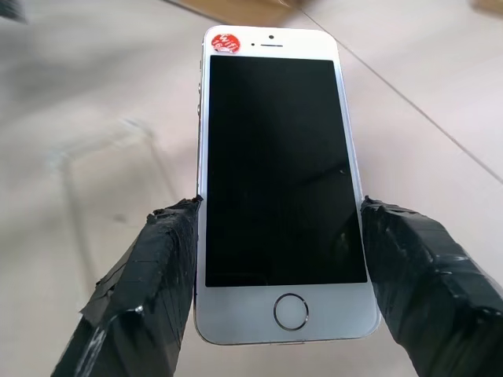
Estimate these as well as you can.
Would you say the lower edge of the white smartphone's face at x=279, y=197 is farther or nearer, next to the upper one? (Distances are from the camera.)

nearer

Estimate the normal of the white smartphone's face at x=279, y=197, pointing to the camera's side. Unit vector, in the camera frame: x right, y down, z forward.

x=0.05, y=-0.39, z=-0.92

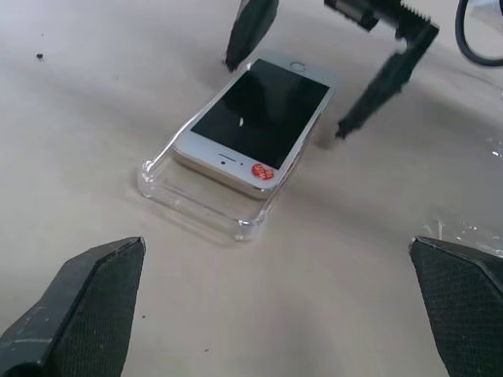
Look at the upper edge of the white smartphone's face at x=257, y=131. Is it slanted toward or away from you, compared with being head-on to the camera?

away from me

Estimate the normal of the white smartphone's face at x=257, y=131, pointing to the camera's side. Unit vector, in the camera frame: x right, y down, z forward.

x=0.21, y=-0.68, z=-0.70

